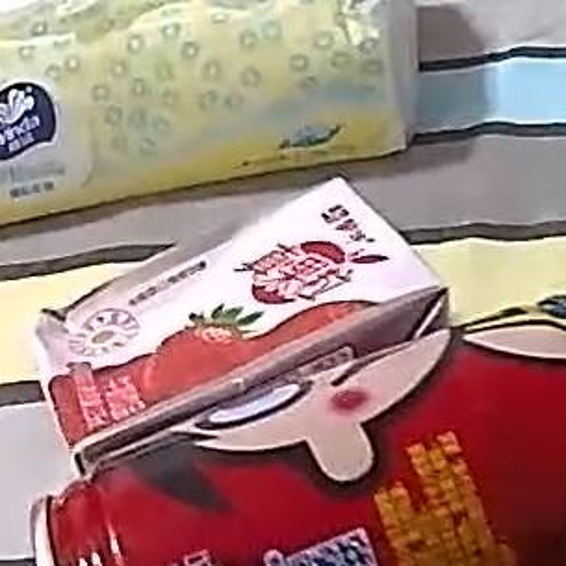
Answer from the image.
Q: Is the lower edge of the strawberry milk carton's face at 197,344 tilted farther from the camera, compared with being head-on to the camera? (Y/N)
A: N
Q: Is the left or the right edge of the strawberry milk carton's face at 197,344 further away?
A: Left
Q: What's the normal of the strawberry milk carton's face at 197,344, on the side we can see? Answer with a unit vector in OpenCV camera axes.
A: (-0.22, -0.85, -0.48)
